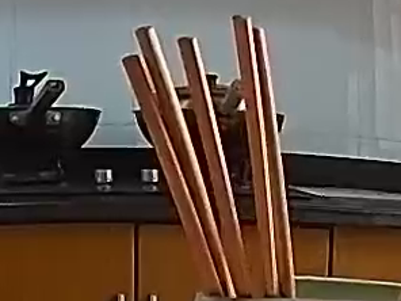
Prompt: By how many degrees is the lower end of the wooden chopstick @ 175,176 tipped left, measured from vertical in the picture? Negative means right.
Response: -20

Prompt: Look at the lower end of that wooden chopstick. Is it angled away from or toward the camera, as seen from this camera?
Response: away

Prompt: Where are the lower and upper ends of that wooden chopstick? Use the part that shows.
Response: 217,300 and 129,54

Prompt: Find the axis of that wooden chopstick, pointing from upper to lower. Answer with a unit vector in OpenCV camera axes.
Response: (0.27, 0.88, 0.39)

